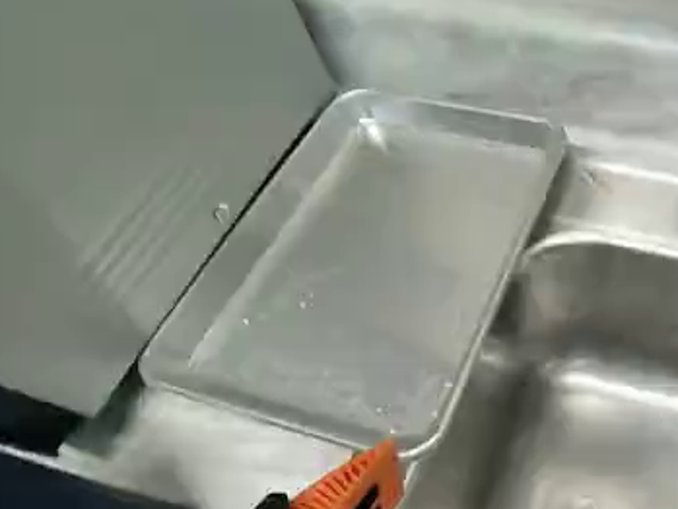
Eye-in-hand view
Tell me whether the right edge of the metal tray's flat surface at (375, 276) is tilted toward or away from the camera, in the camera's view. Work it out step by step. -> Normal (right, down, forward): (-0.42, -0.58, -0.69)
Result: toward the camera
